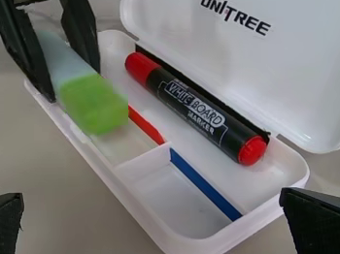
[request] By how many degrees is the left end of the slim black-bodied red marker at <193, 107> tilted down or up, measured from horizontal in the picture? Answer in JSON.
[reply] {"direction": "up", "degrees": 38}
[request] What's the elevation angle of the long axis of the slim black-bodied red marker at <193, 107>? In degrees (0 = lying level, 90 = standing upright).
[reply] 1 deg
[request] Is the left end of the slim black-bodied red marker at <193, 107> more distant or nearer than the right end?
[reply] More distant
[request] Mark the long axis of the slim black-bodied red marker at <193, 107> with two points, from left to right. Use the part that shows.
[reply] <127, 56> and <259, 159>
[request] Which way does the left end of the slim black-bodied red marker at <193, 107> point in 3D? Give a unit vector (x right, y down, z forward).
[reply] x=-0.61, y=-0.53, z=0.59
